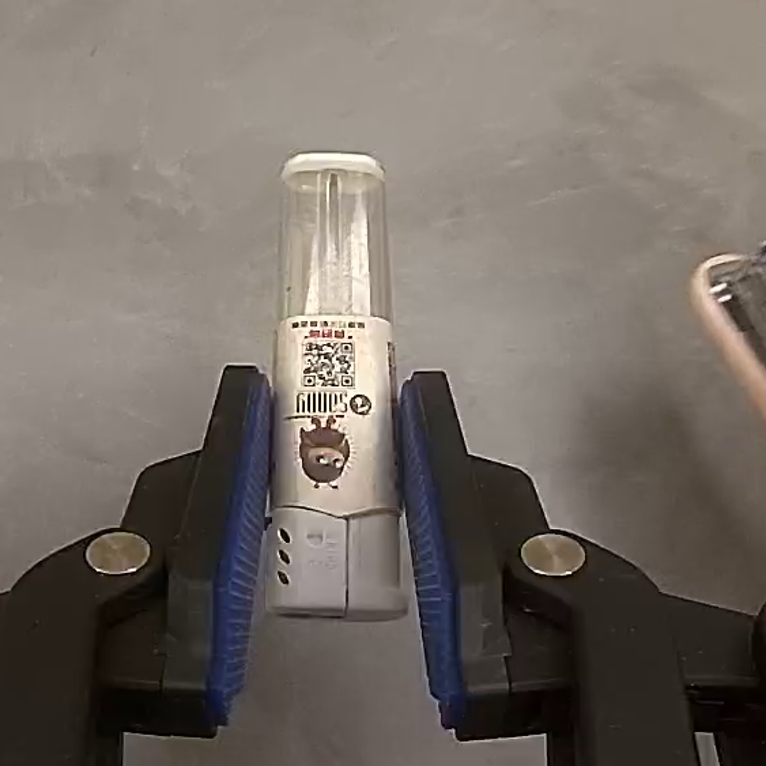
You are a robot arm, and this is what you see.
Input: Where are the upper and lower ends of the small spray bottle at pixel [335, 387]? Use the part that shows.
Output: [331, 151] and [340, 621]
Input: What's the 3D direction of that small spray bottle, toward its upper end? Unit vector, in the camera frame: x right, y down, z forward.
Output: [-0.05, -0.89, 0.45]
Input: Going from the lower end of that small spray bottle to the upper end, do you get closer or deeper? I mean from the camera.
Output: Deeper
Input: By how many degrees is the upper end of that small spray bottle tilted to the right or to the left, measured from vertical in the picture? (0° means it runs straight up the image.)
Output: 1 degree left
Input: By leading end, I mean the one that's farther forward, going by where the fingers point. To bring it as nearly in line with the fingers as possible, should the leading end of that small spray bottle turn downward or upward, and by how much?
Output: Turn it 34 degrees down
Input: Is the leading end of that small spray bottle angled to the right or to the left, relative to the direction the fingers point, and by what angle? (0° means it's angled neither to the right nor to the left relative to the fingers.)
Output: 1 degree left
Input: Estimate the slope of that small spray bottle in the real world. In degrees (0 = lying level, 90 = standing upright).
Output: 1 degree
